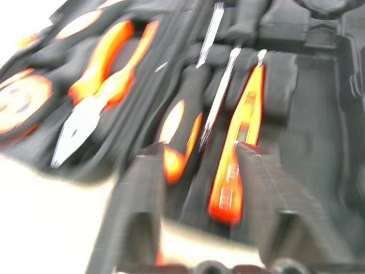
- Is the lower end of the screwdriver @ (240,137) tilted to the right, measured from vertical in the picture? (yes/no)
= No.
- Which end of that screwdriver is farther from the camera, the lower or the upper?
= Upper.
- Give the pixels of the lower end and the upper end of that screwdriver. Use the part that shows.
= (215,220) and (264,49)
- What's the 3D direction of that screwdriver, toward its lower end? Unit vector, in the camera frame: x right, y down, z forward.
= (-0.35, 0.81, -0.48)
